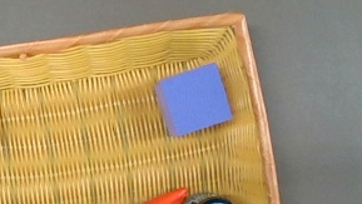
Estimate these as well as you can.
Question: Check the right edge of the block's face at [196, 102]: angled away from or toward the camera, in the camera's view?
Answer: Away from the camera

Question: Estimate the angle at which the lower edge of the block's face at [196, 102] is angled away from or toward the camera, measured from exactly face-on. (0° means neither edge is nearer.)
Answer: Toward the camera by 4°

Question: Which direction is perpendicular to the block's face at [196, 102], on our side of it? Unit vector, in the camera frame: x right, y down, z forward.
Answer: (0.14, -0.07, -0.99)

